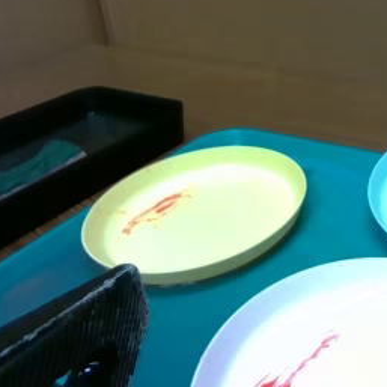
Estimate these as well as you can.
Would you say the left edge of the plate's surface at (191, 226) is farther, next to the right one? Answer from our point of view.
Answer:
Yes.
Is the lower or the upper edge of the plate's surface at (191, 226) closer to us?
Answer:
The lower edge.
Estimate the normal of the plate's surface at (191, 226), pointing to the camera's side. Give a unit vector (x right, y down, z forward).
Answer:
(-0.22, -0.83, -0.51)
